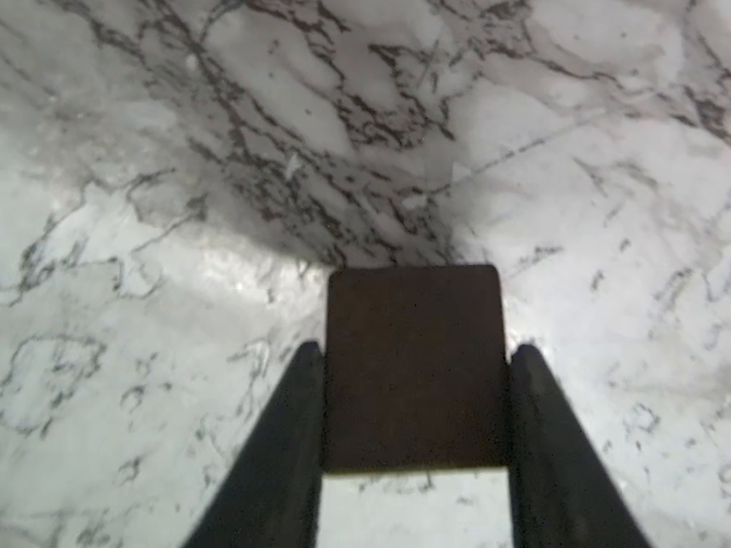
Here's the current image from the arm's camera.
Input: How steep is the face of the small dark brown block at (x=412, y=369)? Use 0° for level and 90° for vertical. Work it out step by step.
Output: Normal (right, down, forward): x=-0.05, y=-0.14, z=-0.99
Up: x=0.07, y=0.58, z=-0.81
Result: 44°.
